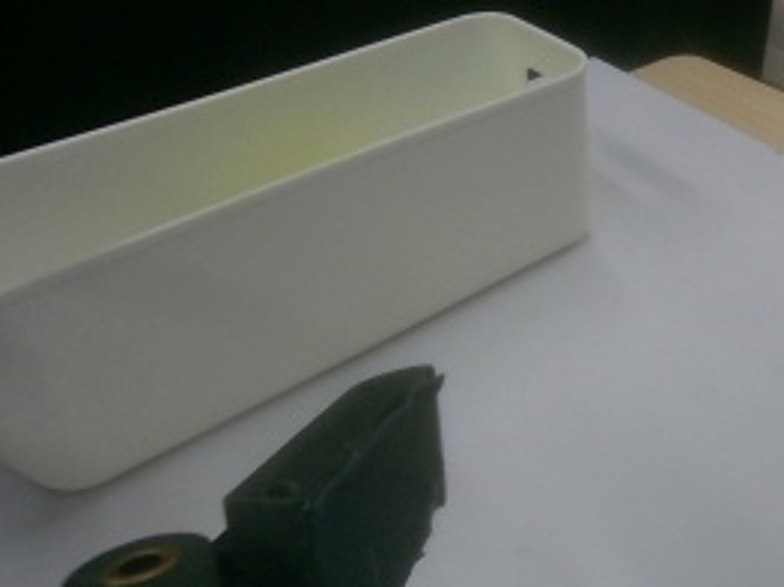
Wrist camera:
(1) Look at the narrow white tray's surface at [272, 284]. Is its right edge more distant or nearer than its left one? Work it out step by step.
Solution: Normal (right, down, forward): x=0.41, y=0.51, z=-0.75
Result: more distant
